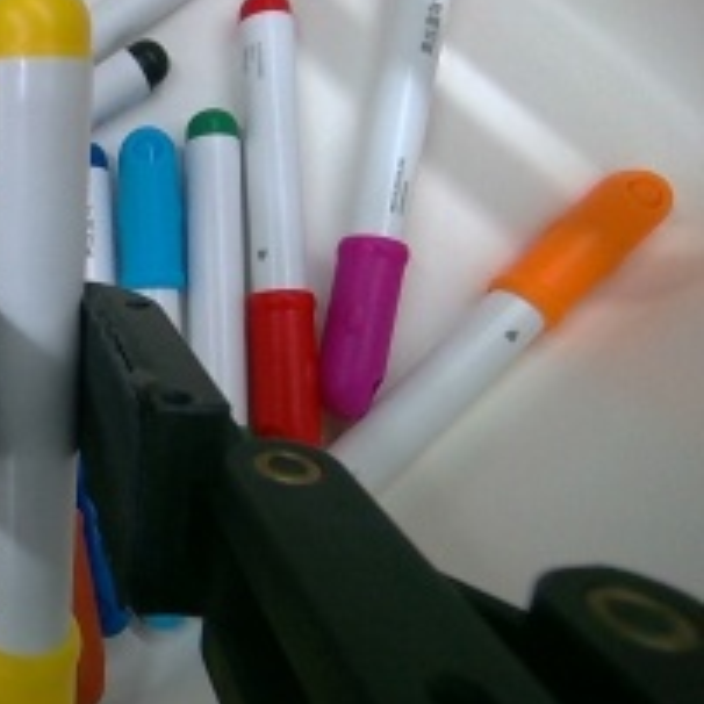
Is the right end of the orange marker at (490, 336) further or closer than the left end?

Further

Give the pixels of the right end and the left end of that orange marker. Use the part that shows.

(656, 175) and (352, 472)

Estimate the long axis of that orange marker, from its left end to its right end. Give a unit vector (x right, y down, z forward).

x=0.66, y=-0.73, z=0.18

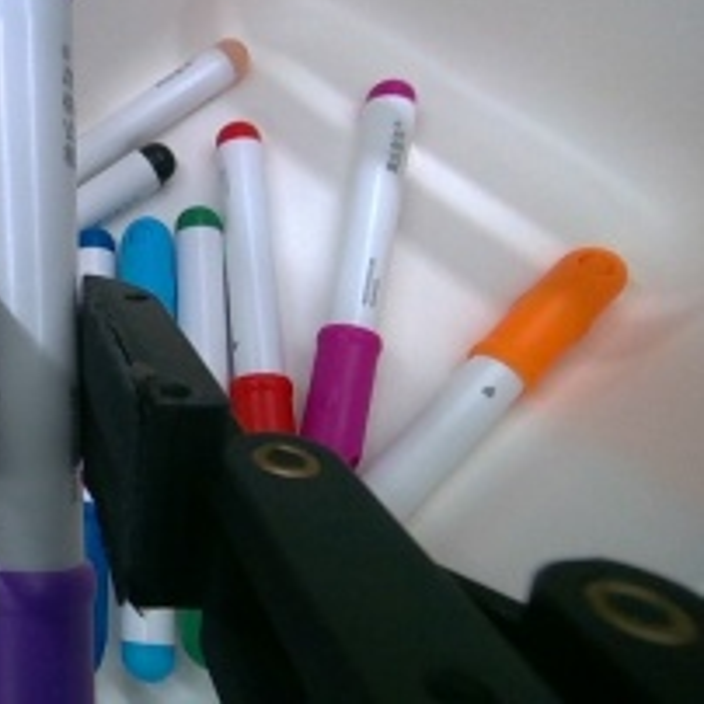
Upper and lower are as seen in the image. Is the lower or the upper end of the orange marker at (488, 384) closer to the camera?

The lower end

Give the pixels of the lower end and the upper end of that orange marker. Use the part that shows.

(378, 501) and (612, 253)

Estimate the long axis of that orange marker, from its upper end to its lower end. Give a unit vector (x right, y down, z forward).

x=-0.63, y=0.73, z=-0.27

